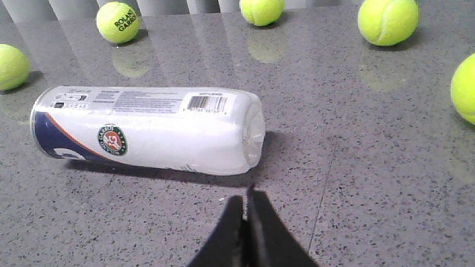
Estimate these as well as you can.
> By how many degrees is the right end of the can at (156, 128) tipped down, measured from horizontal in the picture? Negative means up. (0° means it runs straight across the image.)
5
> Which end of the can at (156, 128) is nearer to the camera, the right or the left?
Right
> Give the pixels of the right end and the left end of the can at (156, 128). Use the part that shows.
(264, 137) and (30, 118)
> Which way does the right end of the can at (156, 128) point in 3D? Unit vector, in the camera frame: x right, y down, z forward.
(0.93, 0.08, -0.37)
